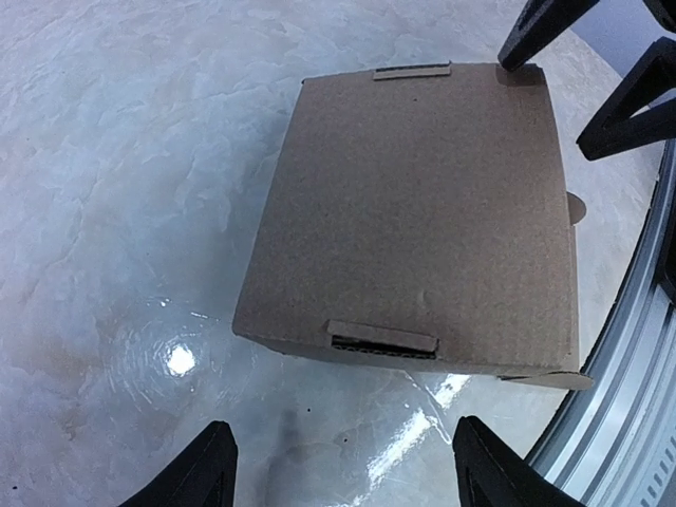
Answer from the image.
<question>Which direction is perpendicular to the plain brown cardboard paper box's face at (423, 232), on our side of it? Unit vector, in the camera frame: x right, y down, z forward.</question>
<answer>(-0.32, -0.35, -0.88)</answer>
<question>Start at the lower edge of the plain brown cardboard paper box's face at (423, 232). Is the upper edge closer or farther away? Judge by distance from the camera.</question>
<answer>farther away</answer>
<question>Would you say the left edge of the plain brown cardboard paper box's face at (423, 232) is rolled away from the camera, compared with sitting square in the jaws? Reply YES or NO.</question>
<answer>YES</answer>
